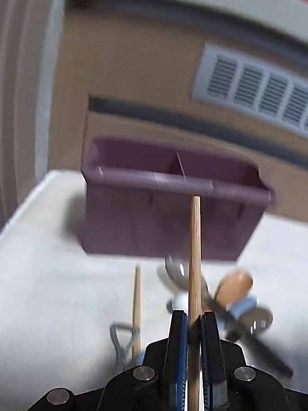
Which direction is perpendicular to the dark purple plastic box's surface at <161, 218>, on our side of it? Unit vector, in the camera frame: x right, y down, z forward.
x=0.06, y=0.63, z=-0.77
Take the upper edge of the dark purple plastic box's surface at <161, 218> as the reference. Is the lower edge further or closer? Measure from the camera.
Further
